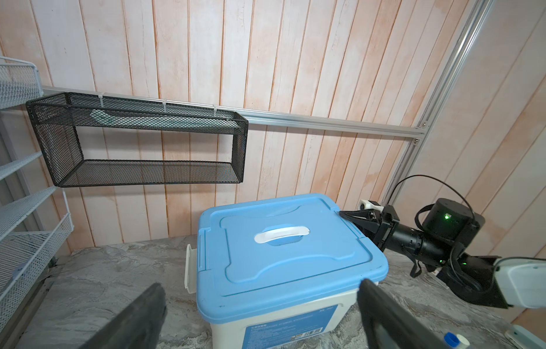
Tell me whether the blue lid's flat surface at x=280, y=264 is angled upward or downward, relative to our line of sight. Upward.
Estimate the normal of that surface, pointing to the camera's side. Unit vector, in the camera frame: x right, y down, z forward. (0.06, -0.89, -0.46)
